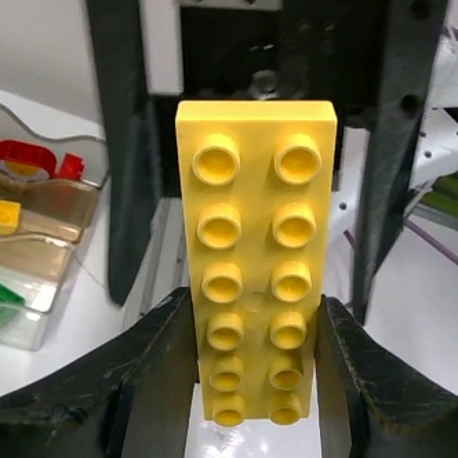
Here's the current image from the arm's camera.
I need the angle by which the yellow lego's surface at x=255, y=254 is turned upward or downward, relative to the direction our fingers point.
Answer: 15° up
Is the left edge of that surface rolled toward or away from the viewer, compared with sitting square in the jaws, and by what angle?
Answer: 2° toward
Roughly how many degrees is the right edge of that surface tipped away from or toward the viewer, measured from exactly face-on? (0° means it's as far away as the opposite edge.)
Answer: 0°
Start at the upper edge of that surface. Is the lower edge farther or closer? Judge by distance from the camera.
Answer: Farther
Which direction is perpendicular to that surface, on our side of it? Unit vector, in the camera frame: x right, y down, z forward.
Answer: (-0.04, 0.55, -0.83)
